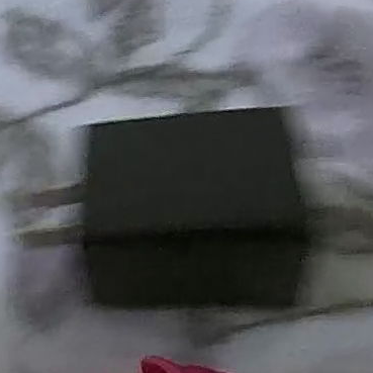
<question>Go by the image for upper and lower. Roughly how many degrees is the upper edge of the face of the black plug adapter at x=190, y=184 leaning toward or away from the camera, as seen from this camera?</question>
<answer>away from the camera by 42°</answer>
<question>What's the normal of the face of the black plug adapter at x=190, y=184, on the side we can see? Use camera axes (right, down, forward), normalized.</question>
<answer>x=-0.07, y=-0.66, z=-0.75</answer>
